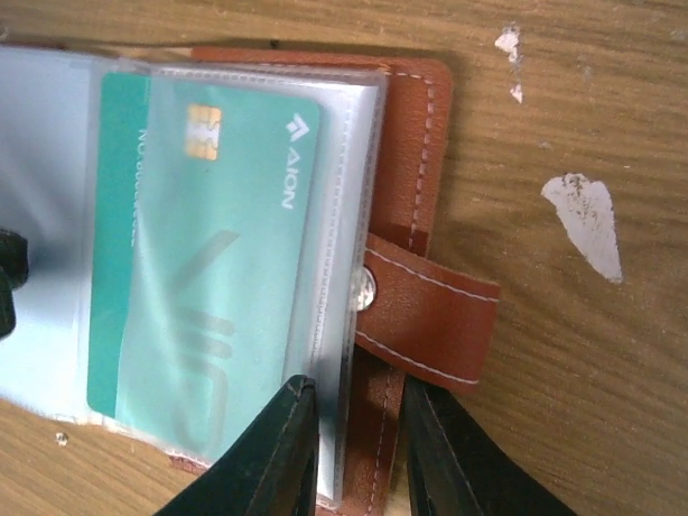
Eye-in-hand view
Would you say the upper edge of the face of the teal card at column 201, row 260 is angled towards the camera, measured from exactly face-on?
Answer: Yes
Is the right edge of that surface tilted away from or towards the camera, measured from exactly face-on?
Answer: Towards
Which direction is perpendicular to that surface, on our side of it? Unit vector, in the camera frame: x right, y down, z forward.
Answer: [-0.38, 0.16, -0.91]
